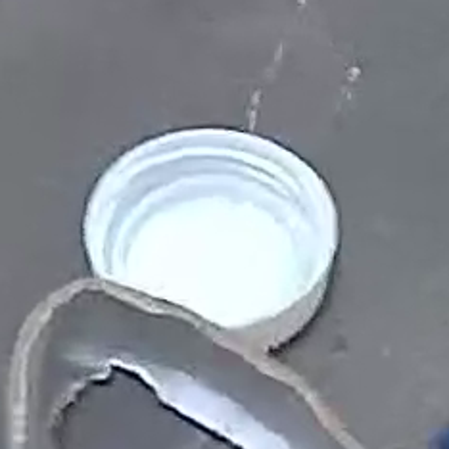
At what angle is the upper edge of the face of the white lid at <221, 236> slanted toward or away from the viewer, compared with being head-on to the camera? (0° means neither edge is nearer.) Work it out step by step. Normal (right, down, forward): x=-0.02, y=-0.50, z=-0.87
Result: Away from the viewer by 29°
